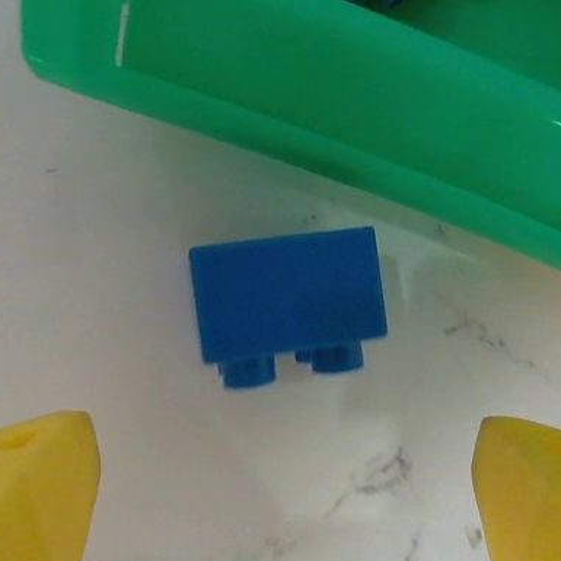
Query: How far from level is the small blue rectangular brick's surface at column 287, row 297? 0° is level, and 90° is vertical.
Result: 2 degrees
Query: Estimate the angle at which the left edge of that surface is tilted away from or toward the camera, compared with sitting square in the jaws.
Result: 10 degrees toward the camera
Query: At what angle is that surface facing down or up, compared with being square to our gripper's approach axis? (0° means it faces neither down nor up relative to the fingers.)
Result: 30 degrees up
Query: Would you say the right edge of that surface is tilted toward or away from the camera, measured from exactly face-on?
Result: away from the camera
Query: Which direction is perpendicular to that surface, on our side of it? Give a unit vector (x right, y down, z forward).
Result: x=0.16, y=0.02, z=-0.99
